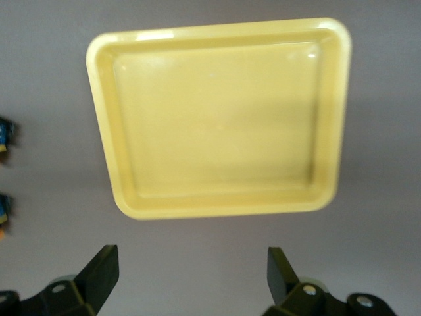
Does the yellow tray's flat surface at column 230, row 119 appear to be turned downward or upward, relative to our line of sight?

down

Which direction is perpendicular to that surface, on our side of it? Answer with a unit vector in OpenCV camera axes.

[-0.02, 0.33, -0.94]

